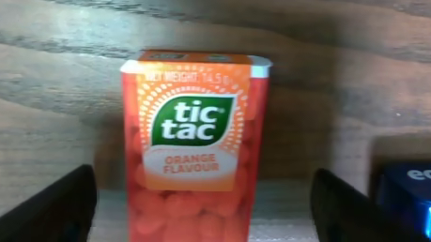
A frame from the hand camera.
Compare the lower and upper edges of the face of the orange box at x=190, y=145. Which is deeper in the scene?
lower
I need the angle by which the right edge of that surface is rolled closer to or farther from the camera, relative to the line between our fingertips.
3° farther
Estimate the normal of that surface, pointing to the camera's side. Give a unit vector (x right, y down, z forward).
(0.09, 0.38, -0.92)
